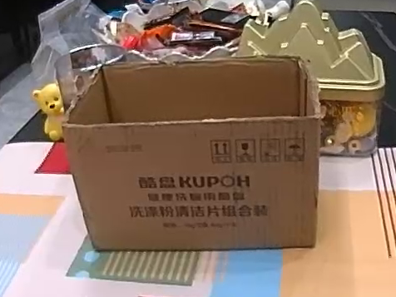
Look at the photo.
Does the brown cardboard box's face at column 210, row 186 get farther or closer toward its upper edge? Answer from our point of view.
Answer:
closer
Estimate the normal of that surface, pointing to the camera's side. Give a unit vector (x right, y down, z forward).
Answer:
(-0.10, 0.53, -0.84)
